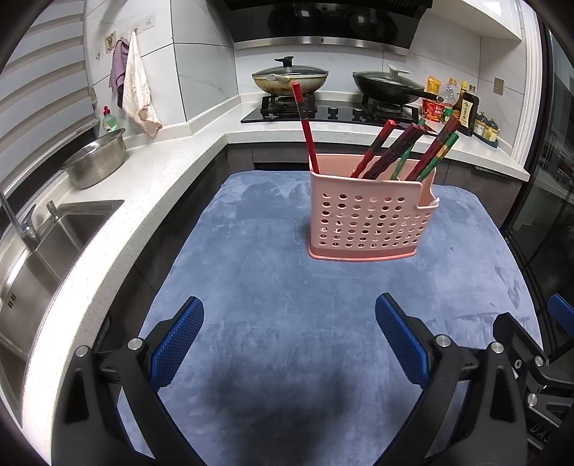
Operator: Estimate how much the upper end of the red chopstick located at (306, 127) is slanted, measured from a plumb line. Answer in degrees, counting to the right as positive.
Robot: -11
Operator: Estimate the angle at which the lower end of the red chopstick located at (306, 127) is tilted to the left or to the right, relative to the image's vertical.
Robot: 14 degrees to the right
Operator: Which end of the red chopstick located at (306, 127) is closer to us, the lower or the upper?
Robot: The upper end
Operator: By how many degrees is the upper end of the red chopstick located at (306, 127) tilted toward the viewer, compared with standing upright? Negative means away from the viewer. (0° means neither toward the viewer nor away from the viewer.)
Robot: 6
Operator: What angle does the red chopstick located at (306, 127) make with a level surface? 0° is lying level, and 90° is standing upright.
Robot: 77 degrees
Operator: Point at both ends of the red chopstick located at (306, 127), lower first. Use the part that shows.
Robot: (317, 174) and (294, 81)
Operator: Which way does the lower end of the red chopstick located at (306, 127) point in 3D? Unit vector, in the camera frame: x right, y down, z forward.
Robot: [0.25, 0.62, 0.74]
